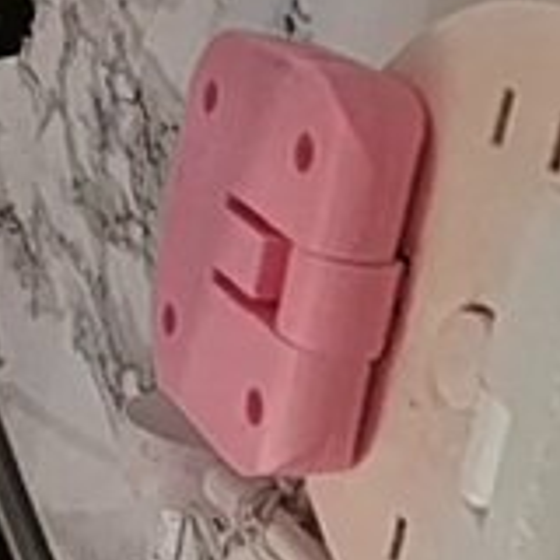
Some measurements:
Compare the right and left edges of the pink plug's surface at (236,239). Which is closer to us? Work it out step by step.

Normal (right, down, forward): (-0.86, -0.04, -0.51)
Result: right

